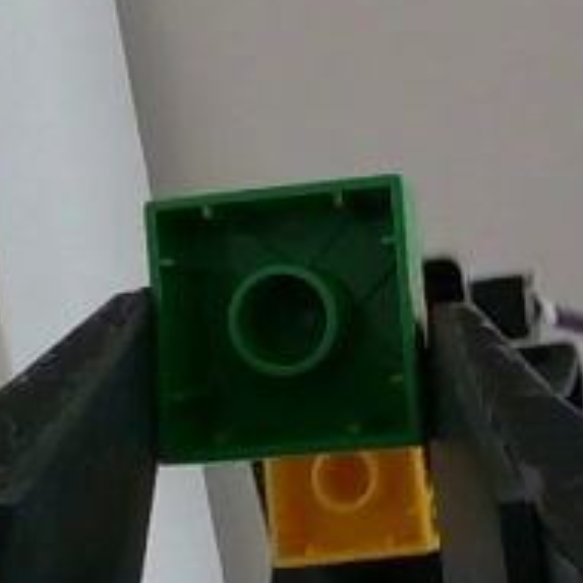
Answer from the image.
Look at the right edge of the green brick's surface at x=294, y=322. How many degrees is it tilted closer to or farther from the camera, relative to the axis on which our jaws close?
Closer to the camera by 5 deg.

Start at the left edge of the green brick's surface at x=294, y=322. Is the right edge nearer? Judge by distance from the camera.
Yes.

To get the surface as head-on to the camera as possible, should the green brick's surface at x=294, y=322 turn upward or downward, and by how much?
Turn it downward by 8 deg.

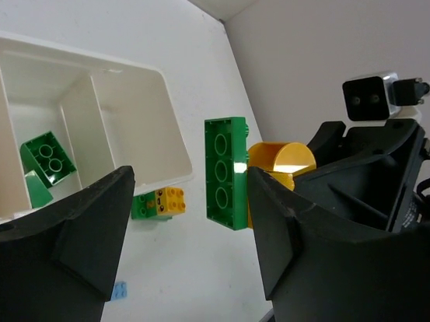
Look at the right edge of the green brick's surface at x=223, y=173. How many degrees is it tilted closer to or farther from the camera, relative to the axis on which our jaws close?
Closer to the camera by 56 deg.

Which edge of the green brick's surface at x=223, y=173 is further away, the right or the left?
The left edge.

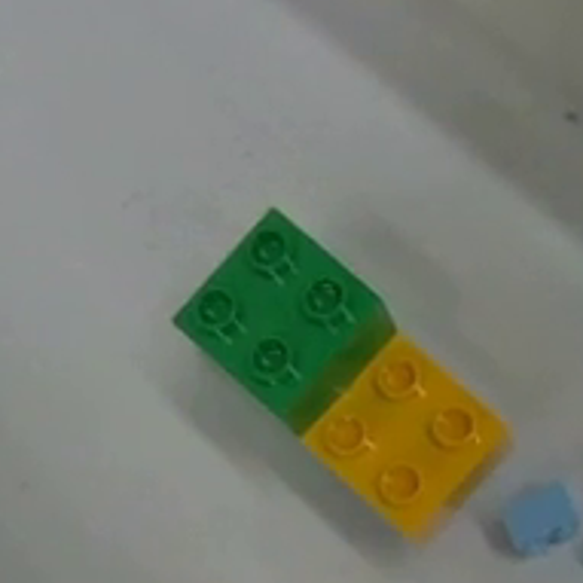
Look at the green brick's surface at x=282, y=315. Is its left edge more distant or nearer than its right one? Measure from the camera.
More distant.

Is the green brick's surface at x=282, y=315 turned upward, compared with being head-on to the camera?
Yes.

